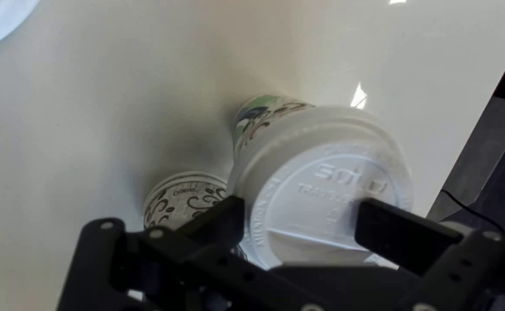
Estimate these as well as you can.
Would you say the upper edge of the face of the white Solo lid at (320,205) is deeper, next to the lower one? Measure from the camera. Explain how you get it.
Normal (right, down, forward): x=0.21, y=0.42, z=-0.88
Result: No.
